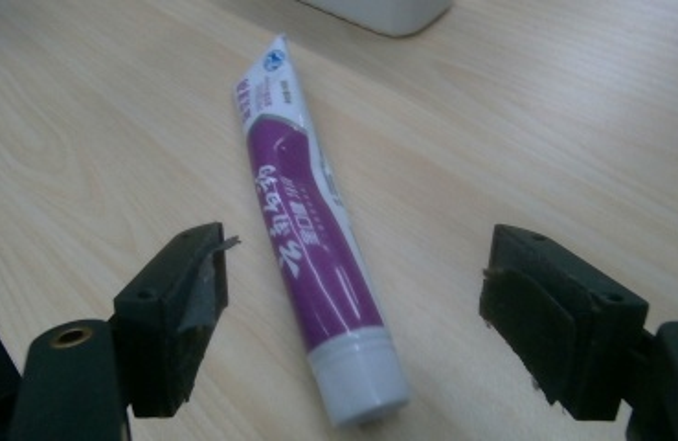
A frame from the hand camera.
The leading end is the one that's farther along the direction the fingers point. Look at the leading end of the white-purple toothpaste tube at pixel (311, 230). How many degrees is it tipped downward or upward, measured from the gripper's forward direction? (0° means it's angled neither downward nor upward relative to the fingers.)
36° up

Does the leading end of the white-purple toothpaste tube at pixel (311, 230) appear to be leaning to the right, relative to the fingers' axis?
no

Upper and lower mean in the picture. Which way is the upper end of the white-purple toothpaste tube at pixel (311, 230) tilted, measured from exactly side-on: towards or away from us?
away

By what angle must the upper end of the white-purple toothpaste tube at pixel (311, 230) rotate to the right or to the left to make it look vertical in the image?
turn it 18° right

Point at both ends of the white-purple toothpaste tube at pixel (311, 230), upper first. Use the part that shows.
(251, 45) and (372, 419)

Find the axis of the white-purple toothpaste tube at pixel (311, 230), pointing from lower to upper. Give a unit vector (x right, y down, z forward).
(-0.30, -0.78, 0.55)

